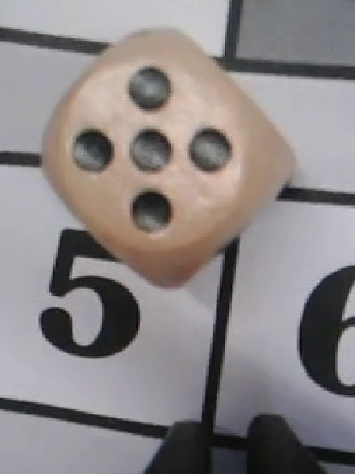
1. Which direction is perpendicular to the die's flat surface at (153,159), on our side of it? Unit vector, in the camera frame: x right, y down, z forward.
x=-0.15, y=-0.01, z=-0.99
